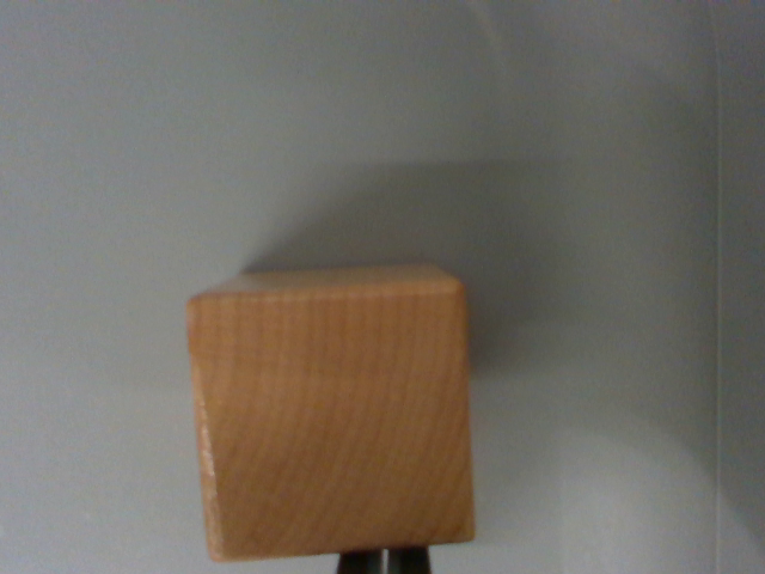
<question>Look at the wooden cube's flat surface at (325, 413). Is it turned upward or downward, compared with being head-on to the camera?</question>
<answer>down</answer>
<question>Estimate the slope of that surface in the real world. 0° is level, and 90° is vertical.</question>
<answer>1°</answer>
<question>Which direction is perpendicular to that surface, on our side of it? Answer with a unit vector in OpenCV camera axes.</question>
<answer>[0.01, 0.10, -0.99]</answer>
